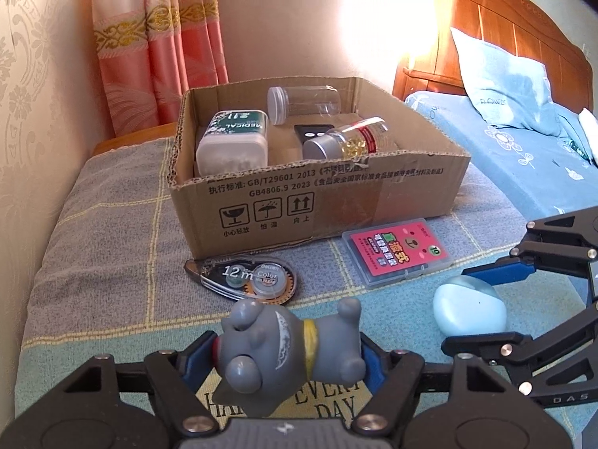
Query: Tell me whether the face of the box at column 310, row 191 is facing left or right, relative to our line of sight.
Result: right
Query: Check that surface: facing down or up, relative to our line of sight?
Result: down
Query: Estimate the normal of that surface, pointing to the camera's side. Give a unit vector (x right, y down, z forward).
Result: x=0.29, y=0.66, z=-0.69
